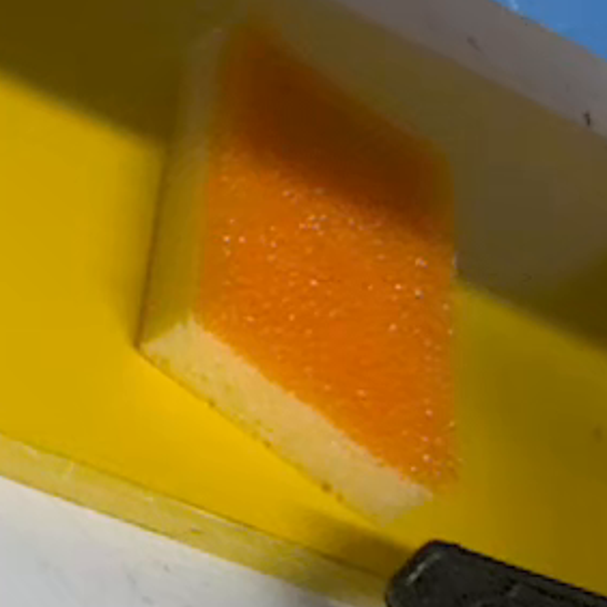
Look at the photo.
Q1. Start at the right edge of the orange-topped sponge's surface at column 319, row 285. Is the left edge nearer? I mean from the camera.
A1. Yep.

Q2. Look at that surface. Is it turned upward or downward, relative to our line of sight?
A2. Up.

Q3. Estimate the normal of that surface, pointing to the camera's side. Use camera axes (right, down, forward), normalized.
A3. (0.68, -0.50, -0.54)

